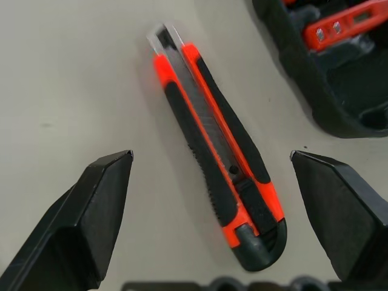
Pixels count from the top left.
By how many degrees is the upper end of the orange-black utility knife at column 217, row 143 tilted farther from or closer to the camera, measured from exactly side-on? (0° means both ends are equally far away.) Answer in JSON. {"direction": "farther", "degrees": 6}
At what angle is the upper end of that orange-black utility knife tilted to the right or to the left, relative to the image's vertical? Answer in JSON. {"direction": "left", "degrees": 26}
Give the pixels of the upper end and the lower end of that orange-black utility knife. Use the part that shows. column 160, row 25 and column 275, row 264
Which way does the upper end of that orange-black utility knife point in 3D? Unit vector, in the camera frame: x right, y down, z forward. x=-0.42, y=-0.90, z=0.11
